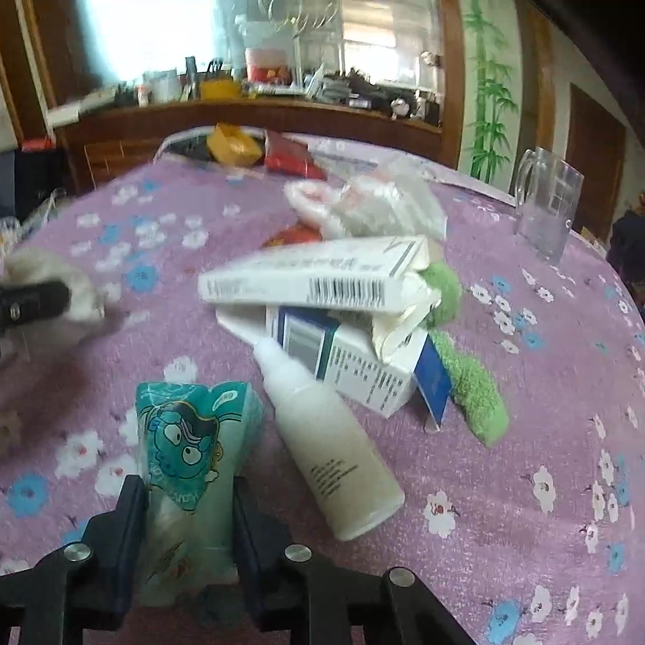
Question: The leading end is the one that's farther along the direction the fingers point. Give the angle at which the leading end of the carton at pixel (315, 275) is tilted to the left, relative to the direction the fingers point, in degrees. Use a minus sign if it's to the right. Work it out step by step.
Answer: Ends: left (197, 286); right (432, 274)
Axis, right to left (right, down, forward): [-0.90, -0.01, 0.43]
Fingers: [-0.39, -0.06, 0.92]
Result: 42

